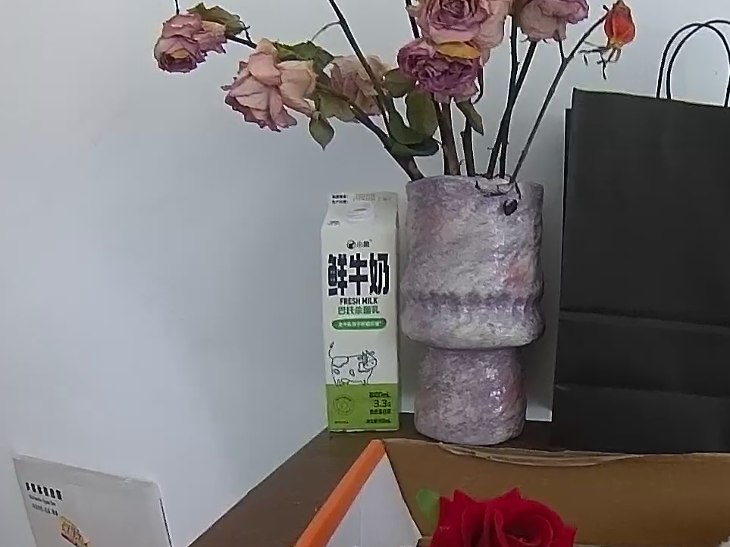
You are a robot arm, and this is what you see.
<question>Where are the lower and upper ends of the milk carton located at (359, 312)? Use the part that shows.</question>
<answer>(364, 431) and (358, 192)</answer>
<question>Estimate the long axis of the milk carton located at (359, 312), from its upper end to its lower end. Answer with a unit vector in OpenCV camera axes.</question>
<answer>x=0.02, y=1.00, z=0.04</answer>
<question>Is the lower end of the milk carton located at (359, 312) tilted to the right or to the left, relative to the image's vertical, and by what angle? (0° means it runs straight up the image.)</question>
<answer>1 degree right.</answer>
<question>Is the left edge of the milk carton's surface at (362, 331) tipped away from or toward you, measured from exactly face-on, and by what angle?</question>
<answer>7 degrees away.</answer>
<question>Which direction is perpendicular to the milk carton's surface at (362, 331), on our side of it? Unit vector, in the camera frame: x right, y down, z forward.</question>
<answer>x=-0.11, y=0.04, z=-0.99</answer>
